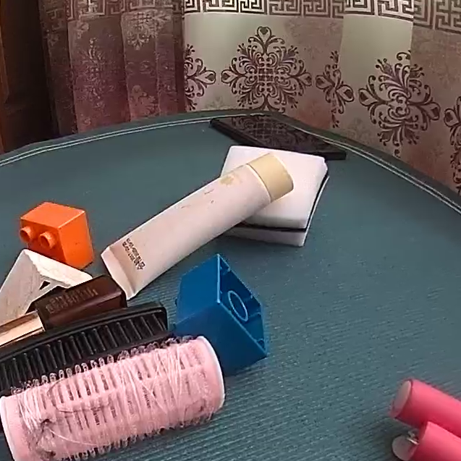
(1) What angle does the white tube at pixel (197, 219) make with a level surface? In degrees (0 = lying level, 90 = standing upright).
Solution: 28 deg
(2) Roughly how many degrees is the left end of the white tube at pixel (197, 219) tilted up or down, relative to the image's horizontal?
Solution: 33 deg down
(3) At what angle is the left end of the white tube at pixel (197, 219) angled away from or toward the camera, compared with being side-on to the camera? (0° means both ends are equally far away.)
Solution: 2 deg toward
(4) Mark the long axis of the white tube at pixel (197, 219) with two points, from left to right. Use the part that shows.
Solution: (112, 278) and (285, 167)
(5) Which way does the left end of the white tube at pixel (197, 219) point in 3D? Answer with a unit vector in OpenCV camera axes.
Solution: (-0.84, 0.54, -0.08)
